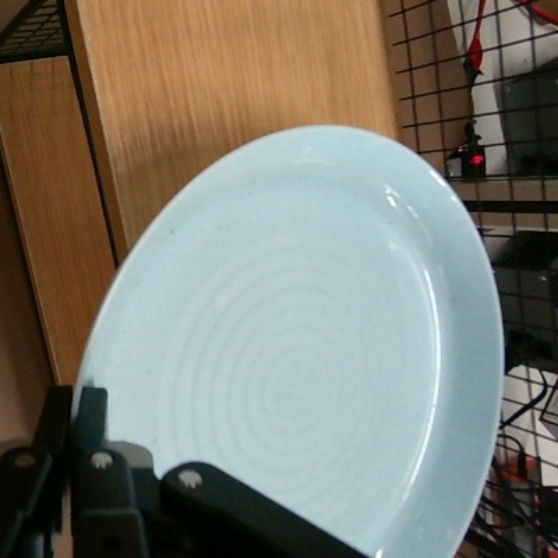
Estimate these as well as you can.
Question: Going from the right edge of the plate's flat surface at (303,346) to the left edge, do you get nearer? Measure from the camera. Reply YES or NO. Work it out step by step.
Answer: Normal (right, down, forward): (0.64, 0.17, -0.75)
Result: YES

